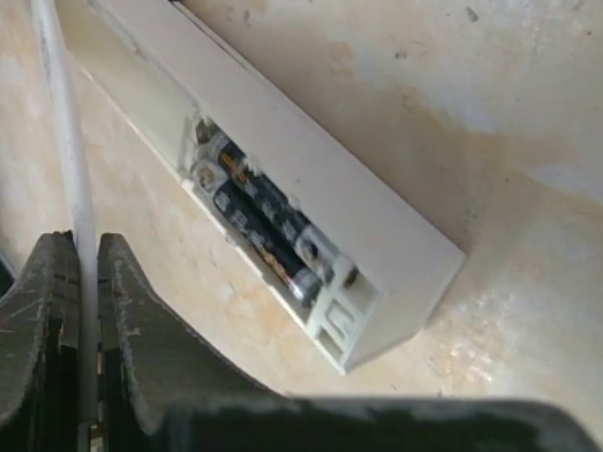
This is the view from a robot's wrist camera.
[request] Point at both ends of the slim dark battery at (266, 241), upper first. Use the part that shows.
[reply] (218, 187) and (315, 297)
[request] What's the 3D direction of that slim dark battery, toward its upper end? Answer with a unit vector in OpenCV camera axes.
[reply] (-0.63, -0.69, 0.37)
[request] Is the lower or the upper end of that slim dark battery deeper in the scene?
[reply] The upper end
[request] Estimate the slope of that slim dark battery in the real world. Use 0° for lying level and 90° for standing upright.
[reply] 1°
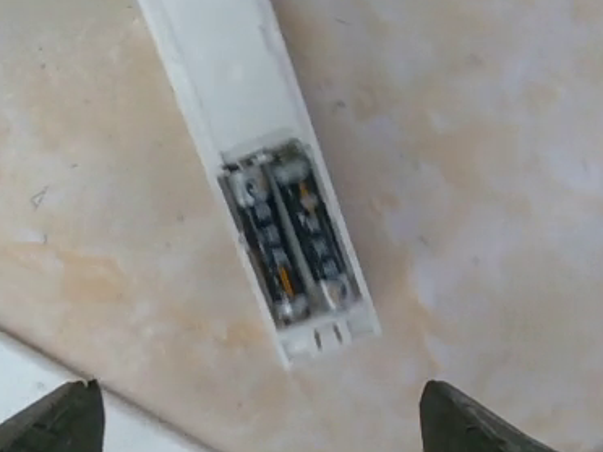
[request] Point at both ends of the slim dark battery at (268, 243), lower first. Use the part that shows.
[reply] (294, 320) and (241, 165)
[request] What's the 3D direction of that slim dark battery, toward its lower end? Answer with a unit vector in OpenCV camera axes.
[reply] (0.30, 0.92, 0.27)
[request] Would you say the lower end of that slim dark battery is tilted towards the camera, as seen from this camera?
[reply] No
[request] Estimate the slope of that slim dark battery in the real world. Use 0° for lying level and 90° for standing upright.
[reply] 1°
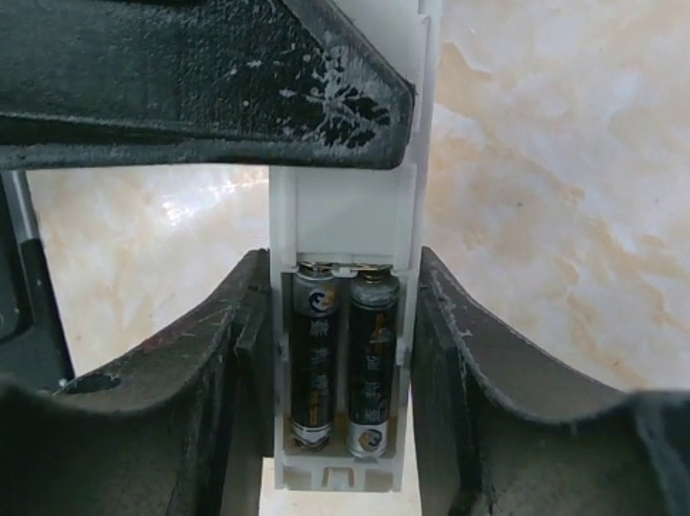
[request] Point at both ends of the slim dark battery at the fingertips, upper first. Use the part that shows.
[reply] (376, 268) and (366, 457)
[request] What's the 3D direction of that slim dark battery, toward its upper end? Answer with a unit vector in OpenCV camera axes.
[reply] (0.03, -0.90, -0.44)
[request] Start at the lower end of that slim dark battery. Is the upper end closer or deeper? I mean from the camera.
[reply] Closer
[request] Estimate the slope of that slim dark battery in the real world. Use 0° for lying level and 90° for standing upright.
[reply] 30°
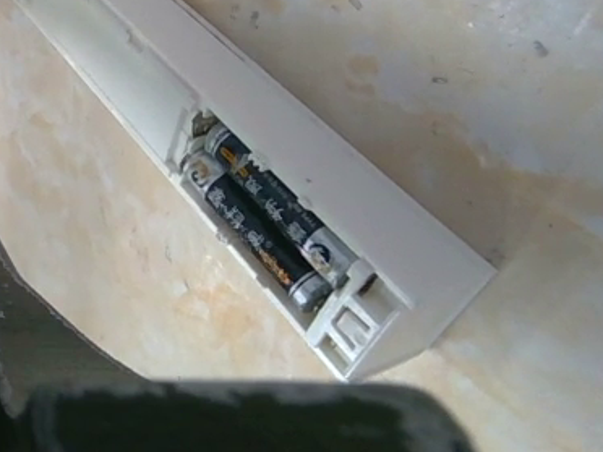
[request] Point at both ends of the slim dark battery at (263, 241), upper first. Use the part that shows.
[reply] (211, 181) and (319, 304)
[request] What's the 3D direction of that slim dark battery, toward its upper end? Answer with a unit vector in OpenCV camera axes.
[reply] (-0.61, -0.70, 0.37)
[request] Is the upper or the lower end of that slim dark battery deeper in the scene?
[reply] The upper end
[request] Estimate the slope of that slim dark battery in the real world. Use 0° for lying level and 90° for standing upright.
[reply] 1°
